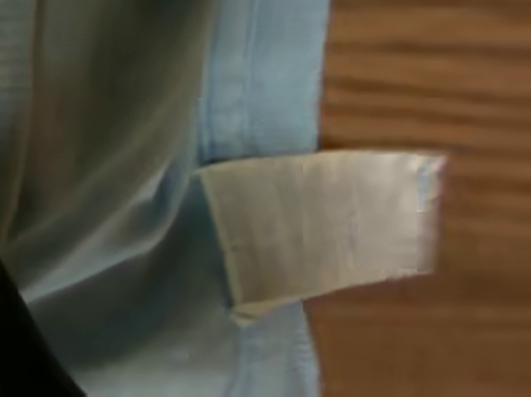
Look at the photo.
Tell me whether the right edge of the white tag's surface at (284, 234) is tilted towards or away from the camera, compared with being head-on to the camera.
away
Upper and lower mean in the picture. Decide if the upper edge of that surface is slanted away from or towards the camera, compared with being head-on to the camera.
towards
